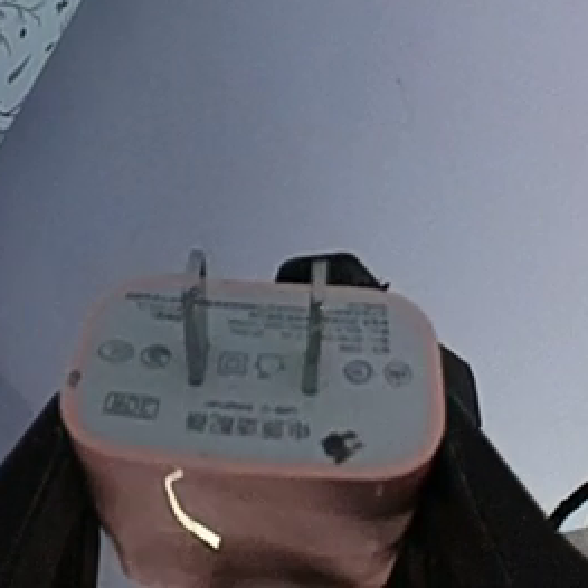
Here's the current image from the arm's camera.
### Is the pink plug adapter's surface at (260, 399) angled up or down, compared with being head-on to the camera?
up

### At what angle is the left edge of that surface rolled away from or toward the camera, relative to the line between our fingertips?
toward the camera by 3°

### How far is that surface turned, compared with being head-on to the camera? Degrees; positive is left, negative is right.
-3

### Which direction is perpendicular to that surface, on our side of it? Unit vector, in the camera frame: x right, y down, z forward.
[0.09, -0.51, -0.86]

